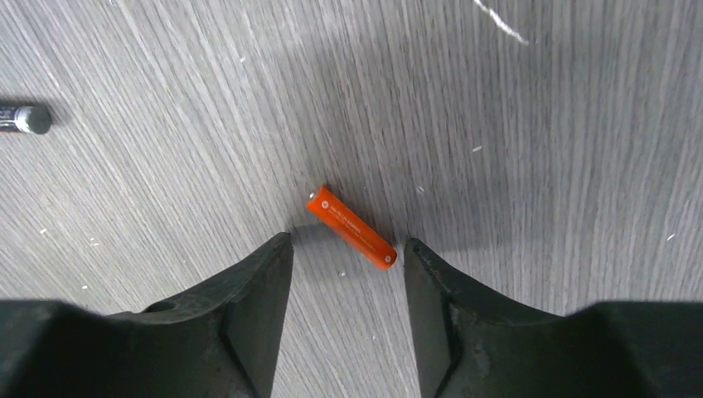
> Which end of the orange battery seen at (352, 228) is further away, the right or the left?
right
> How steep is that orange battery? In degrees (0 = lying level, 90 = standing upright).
0°
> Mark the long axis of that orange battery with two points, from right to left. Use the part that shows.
(393, 263) and (311, 194)
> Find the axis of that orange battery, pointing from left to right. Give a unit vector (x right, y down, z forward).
(0.70, 0.63, 0.32)
